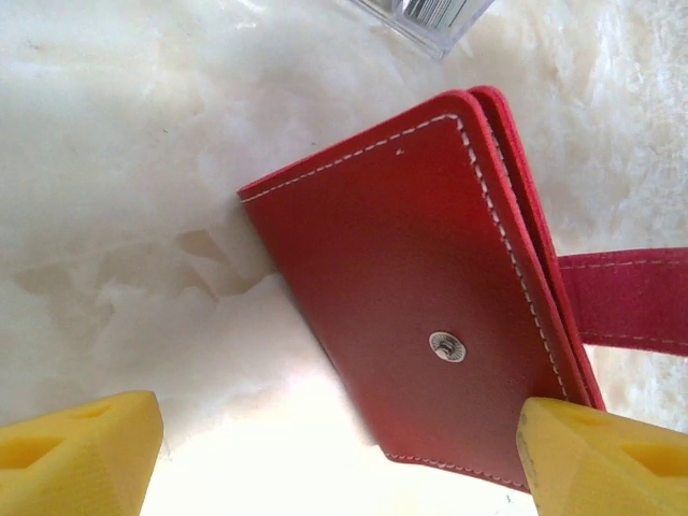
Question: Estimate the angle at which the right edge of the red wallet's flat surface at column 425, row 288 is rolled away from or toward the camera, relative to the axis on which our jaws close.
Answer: toward by 35 deg

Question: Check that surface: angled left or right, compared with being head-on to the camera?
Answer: left

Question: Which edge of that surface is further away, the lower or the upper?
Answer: lower

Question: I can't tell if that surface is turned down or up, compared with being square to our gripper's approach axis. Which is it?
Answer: down

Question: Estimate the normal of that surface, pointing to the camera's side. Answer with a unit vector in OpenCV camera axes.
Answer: x=-0.57, y=0.52, z=-0.63

